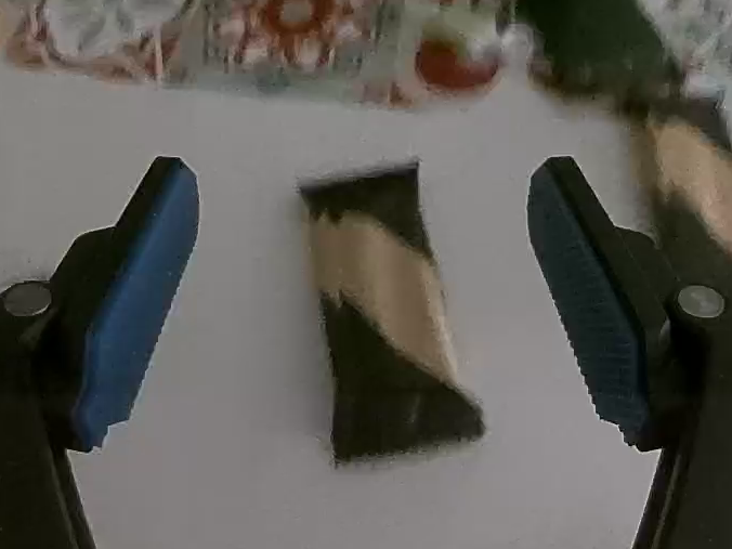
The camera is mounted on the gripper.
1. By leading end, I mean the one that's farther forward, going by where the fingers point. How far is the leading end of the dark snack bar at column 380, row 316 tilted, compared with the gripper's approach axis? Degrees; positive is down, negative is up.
-30
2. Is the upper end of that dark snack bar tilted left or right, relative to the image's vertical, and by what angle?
left by 12 degrees
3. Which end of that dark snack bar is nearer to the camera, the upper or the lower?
lower
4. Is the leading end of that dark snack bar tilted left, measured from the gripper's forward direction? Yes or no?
yes
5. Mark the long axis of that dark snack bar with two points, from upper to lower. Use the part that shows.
column 351, row 174 and column 411, row 455
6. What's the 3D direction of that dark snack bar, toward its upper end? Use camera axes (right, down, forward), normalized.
(-0.18, -0.92, 0.35)
